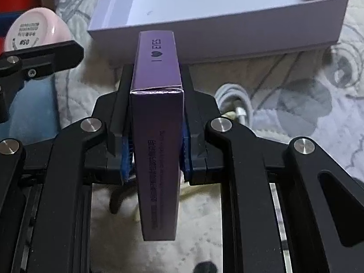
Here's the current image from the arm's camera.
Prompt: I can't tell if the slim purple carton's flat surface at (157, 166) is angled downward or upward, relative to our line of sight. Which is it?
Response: downward

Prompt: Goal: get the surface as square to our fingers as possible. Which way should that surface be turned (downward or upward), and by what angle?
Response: 0 degrees

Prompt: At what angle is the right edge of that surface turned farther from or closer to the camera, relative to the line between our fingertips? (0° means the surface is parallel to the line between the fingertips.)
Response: 0 degrees

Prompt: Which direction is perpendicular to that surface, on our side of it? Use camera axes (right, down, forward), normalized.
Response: (0.08, 0.69, -0.72)

